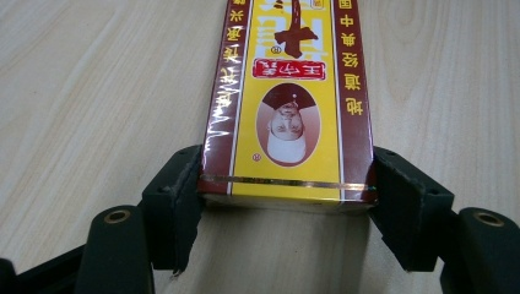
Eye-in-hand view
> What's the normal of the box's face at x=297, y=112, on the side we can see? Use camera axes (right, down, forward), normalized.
[-0.03, -0.37, -0.93]
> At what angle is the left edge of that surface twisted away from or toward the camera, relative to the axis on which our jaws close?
away by 2°
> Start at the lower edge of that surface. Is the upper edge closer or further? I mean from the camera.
further
